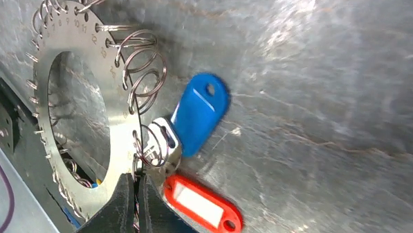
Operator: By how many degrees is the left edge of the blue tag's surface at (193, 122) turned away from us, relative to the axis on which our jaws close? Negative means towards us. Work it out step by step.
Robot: Normal (right, down, forward): x=-0.56, y=0.31, z=-0.77
Line between the fingertips: x=0.98, y=0.00, z=0.22
Result: 46
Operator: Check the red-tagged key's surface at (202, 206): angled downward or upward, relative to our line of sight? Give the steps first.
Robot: Normal (right, down, forward): x=-0.53, y=0.28, z=-0.80
Result: Down
